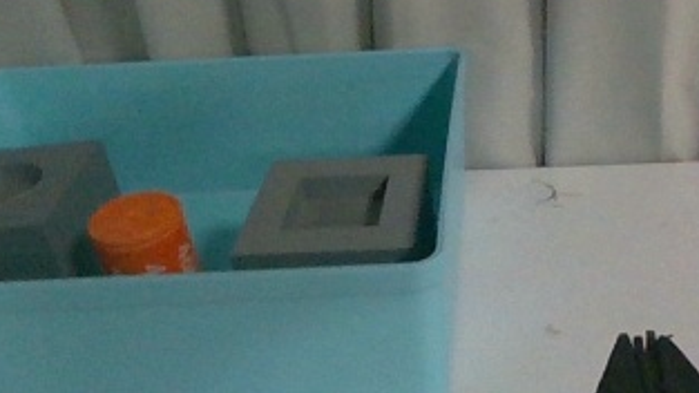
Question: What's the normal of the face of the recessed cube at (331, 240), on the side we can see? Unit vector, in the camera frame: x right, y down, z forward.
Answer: [-0.15, -0.80, -0.58]

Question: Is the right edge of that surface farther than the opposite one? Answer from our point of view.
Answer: no

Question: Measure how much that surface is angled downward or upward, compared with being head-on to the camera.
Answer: up by 52°

